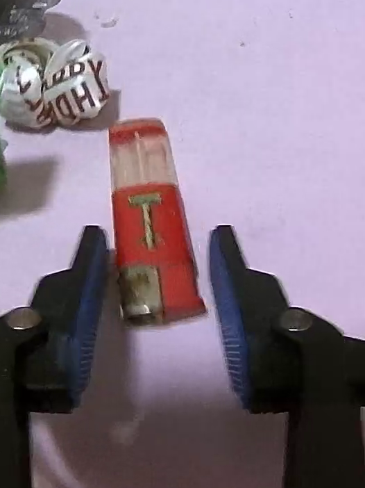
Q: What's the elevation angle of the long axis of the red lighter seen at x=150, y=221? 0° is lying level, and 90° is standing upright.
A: 1 degree.
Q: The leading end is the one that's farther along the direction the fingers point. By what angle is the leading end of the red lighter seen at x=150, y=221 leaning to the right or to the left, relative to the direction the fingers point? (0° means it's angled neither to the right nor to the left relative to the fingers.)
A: Left by 5 degrees.
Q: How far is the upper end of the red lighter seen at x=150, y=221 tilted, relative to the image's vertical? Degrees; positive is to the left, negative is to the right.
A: 5
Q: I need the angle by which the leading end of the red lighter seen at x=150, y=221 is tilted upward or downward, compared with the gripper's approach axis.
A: Up by 27 degrees.
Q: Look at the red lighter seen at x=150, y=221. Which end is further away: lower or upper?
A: Upper.
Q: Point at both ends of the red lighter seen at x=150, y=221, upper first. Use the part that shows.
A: x=141, y=117 and x=160, y=324
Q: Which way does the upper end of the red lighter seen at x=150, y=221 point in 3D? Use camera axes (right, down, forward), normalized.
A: [-0.12, -0.84, 0.53]
